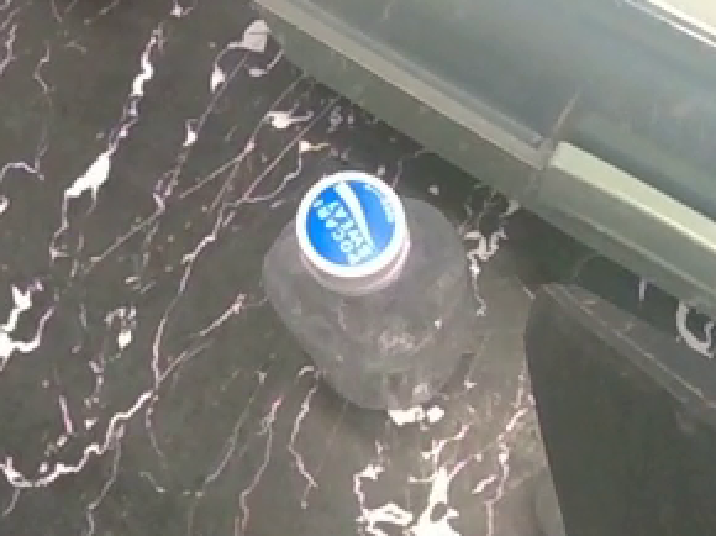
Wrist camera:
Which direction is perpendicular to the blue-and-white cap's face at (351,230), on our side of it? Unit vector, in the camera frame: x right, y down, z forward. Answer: x=-0.02, y=-0.20, z=-0.98
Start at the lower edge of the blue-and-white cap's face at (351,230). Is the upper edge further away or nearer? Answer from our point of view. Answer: further away
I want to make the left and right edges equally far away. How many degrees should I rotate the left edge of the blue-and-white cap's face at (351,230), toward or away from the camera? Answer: turn it toward the camera by 2°
